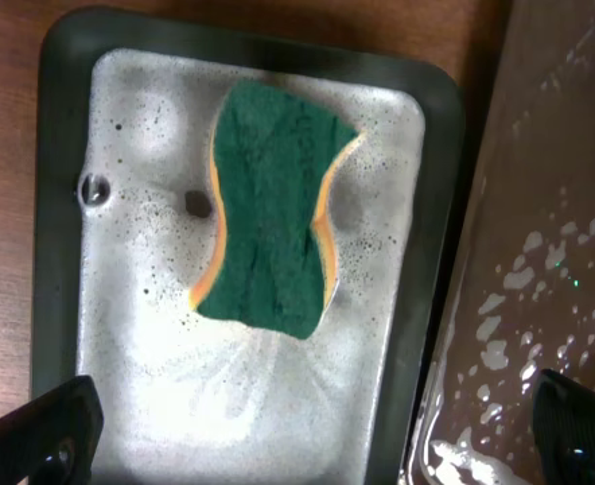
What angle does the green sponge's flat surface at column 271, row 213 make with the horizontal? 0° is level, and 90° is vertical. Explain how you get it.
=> Normal (right, down, forward): (0.08, 0.13, -0.99)
Up: (0.06, 0.15, -0.99)
Result: 2°
